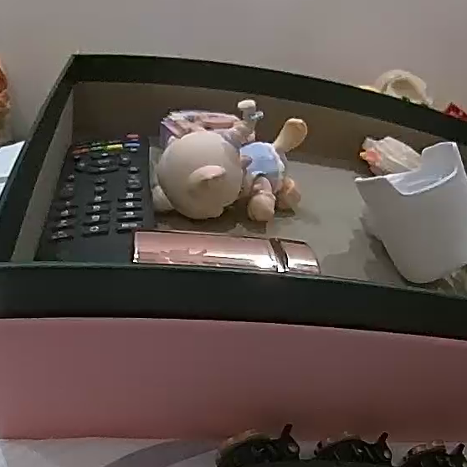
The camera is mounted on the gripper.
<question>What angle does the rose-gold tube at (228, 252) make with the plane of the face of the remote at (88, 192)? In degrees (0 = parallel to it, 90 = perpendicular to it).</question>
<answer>9°</answer>
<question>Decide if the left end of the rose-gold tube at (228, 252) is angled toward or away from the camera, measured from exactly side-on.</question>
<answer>toward</answer>
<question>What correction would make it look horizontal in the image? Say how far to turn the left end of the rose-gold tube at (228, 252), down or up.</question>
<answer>turn it 4° down</answer>
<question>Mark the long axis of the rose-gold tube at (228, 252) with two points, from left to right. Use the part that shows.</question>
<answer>(134, 247) and (320, 261)</answer>
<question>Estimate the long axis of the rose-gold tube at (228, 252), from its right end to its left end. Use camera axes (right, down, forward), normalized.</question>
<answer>x=-0.98, y=-0.07, z=-0.19</answer>
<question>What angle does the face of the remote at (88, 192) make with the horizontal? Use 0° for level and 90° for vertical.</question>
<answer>12°</answer>
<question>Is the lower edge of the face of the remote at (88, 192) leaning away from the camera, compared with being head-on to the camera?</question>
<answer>no</answer>
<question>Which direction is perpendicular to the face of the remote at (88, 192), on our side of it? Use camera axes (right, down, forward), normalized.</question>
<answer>x=-0.01, y=-0.87, z=-0.49</answer>
